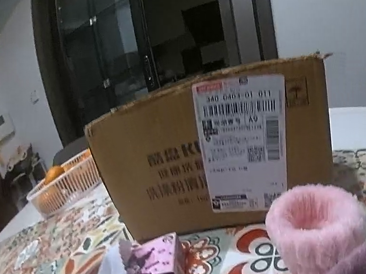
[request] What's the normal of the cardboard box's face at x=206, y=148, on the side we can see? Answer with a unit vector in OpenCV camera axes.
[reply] (-0.36, 0.32, -0.88)
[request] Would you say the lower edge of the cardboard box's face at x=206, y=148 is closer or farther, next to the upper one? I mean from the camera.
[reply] farther
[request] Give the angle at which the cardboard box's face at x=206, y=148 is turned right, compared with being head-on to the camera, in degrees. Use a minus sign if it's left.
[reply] -18
